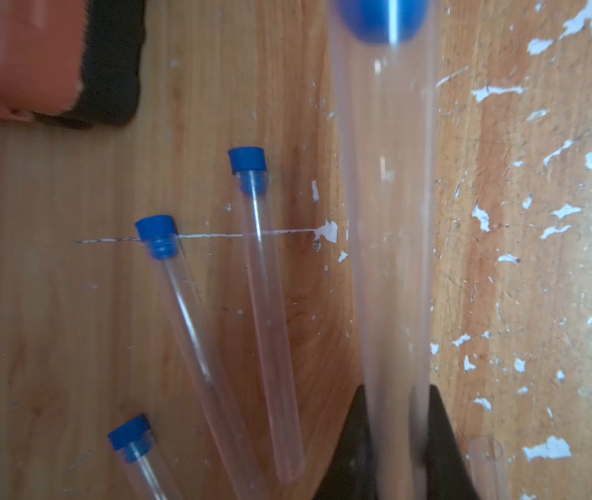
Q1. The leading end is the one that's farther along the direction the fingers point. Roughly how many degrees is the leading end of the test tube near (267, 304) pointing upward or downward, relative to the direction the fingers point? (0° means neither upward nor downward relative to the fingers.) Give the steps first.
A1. Ends: upper (246, 146); lower (292, 481)
Axis, lower to upper (right, down, forward): x=-0.13, y=-0.99, z=-0.01
Fingers: x=0.32, y=-0.47, z=0.82
Result: up by 65 degrees

